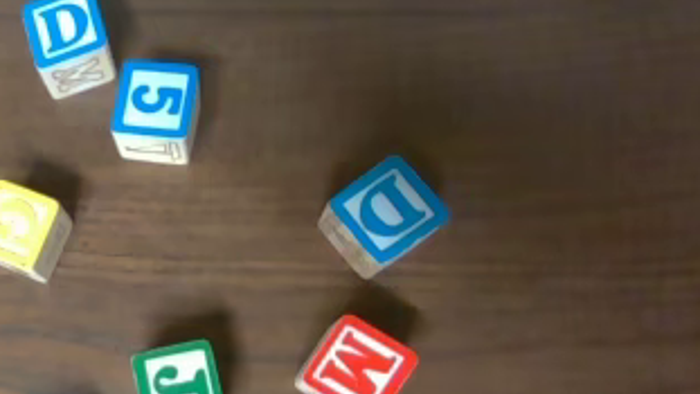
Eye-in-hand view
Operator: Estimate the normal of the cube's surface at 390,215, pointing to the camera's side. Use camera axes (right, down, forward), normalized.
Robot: [0.14, -0.28, -0.95]
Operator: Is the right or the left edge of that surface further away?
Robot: Right.
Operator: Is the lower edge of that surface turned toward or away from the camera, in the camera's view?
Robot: Toward.
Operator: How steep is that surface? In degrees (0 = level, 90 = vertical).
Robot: 1 deg.
